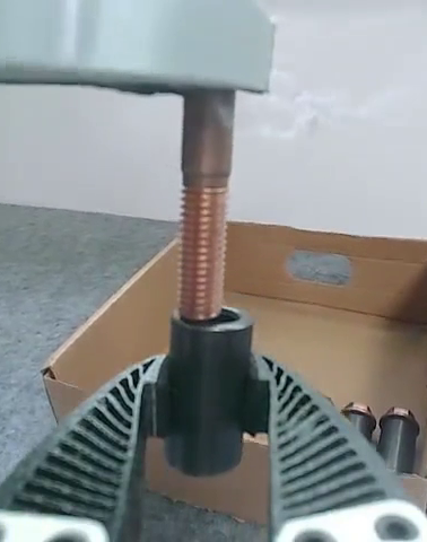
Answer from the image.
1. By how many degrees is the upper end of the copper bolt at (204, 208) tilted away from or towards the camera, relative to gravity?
10 deg away
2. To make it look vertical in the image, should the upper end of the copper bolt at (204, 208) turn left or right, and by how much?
turn it 2 deg left
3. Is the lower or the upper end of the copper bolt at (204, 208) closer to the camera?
upper
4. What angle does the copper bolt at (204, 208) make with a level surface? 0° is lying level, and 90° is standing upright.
76 deg
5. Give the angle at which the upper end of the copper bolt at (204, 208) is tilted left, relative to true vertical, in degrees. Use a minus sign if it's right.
-10
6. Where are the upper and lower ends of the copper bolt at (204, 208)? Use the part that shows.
(208, 90) and (200, 320)
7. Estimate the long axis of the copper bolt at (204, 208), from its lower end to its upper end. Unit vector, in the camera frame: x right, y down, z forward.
[0.04, -0.95, -0.30]
